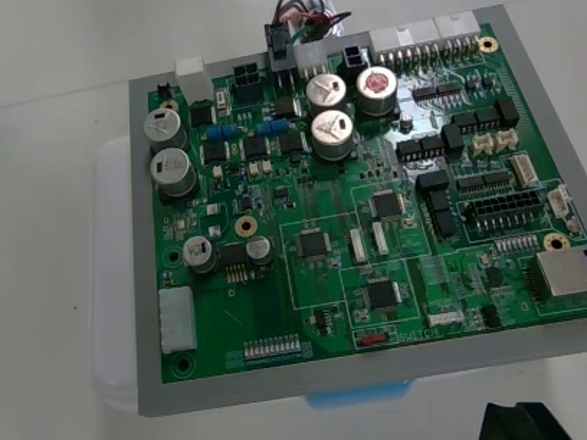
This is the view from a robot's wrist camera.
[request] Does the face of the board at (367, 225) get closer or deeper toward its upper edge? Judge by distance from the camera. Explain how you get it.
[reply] Normal (right, down, forward): (-0.09, -0.37, -0.93)
Result: deeper
